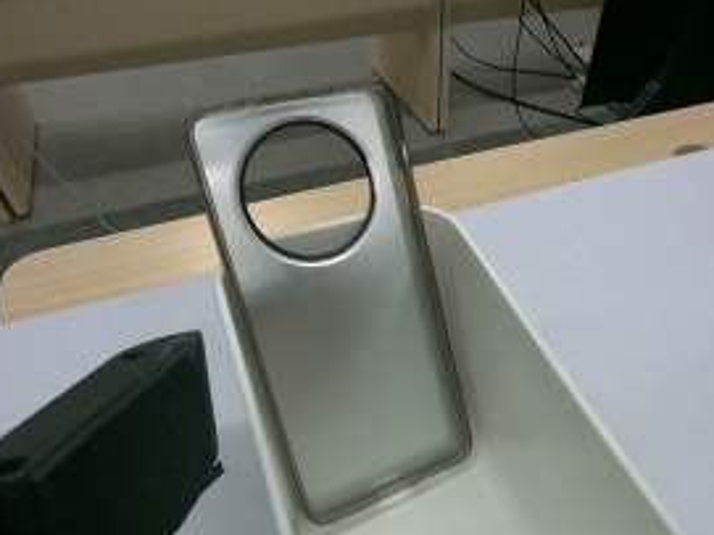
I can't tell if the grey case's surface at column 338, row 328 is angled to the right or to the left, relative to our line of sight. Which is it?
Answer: to the right
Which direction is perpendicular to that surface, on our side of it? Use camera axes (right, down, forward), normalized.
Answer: [0.28, 0.05, -0.96]
